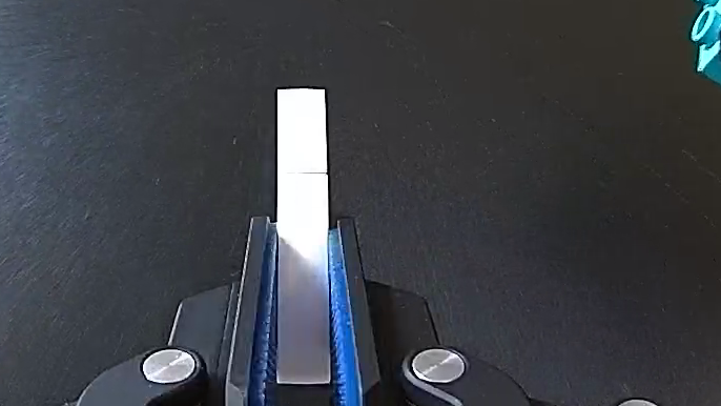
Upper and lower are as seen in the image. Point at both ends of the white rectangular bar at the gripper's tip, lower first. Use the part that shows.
(302, 384) and (302, 88)
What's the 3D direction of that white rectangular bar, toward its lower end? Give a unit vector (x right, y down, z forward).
x=0.04, y=0.95, z=-0.31
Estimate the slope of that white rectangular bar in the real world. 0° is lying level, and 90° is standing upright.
3 degrees
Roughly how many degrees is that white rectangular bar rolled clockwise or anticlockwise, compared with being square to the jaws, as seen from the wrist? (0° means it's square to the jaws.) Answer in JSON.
{"direction": "none", "degrees": 0}
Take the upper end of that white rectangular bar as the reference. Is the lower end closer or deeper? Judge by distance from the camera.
closer
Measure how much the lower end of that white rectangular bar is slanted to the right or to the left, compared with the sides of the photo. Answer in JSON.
{"direction": "none", "degrees": 0}
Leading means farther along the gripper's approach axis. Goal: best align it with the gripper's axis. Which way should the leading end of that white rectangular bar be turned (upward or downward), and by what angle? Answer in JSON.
{"turn": "down", "degrees": 46}
